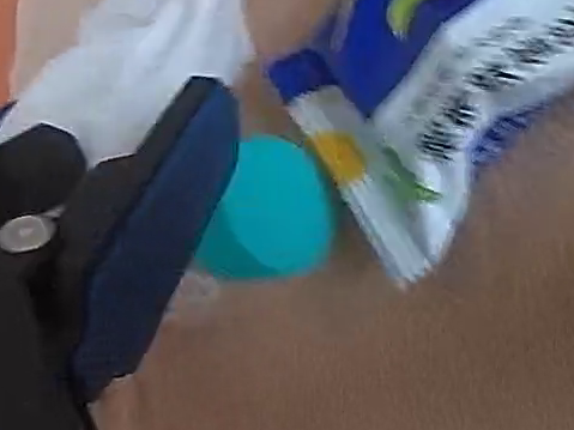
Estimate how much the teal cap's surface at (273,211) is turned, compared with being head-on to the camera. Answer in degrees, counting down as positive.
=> -1
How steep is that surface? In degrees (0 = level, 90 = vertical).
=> 83°.
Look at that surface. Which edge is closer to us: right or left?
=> Left.
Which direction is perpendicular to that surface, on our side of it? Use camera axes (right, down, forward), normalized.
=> [0.55, -0.01, -0.83]
